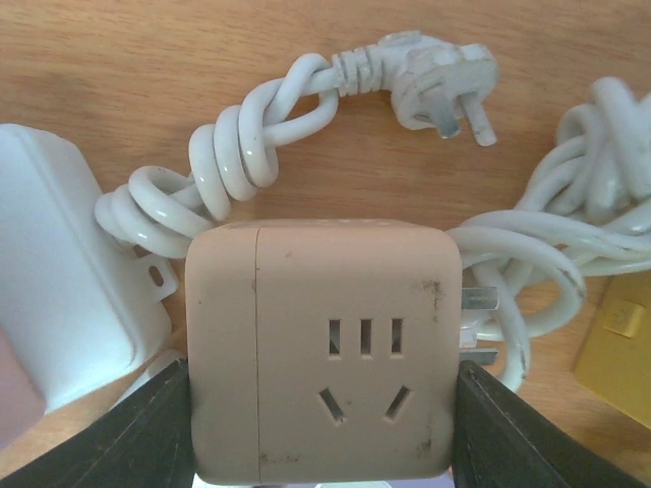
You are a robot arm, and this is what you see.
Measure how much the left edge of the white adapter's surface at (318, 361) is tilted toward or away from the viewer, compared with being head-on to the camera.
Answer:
1° toward.
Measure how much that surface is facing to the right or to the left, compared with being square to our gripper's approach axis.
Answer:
3° right.
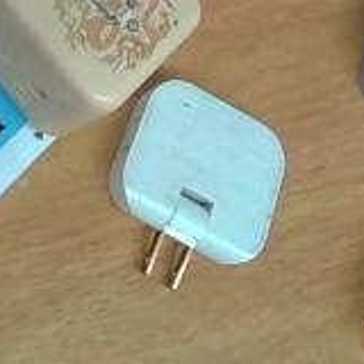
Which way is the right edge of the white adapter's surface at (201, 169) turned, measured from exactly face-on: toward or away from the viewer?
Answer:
Away.
